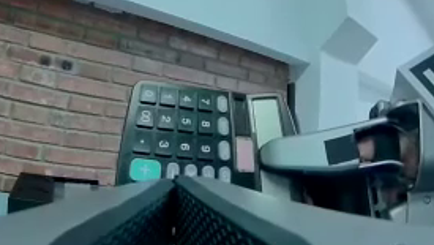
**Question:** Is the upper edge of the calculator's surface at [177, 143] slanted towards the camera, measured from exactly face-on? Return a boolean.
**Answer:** false

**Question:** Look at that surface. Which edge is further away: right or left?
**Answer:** the right edge

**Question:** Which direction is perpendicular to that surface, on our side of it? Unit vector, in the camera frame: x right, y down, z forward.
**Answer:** x=0.32, y=-0.39, z=-0.86

